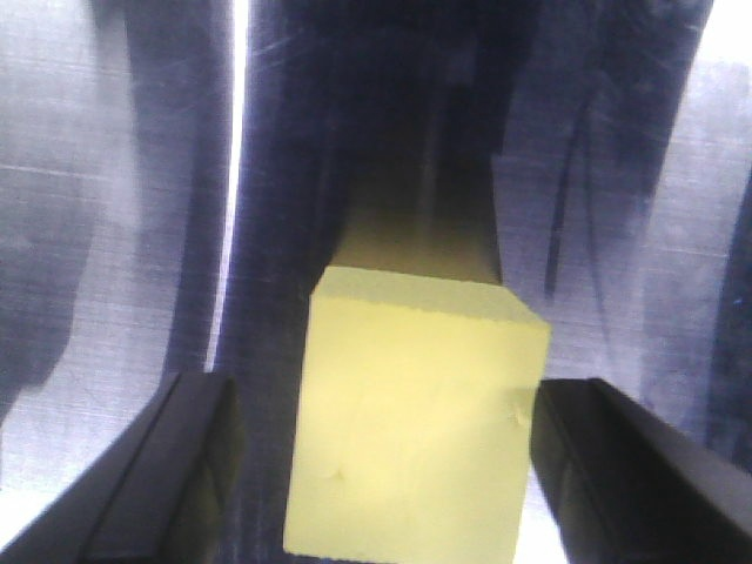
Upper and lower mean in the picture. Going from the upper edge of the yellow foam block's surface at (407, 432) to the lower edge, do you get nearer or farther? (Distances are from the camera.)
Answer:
Farther.
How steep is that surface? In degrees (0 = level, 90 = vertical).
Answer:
1 degree.
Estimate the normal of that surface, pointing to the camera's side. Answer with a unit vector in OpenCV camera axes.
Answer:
[-0.04, 0.17, -0.99]
